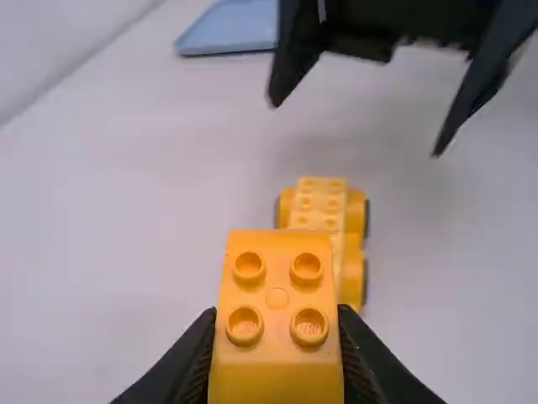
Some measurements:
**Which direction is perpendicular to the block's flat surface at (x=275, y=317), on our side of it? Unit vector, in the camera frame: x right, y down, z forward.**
[0.01, -0.65, -0.76]

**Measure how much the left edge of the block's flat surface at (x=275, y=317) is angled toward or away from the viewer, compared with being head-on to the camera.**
1° toward

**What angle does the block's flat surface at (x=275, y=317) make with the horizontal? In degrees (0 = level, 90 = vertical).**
9°

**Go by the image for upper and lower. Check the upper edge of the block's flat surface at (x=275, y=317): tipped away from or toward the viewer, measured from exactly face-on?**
Away

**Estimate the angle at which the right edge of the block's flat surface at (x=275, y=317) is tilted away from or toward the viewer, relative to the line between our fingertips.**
2° away

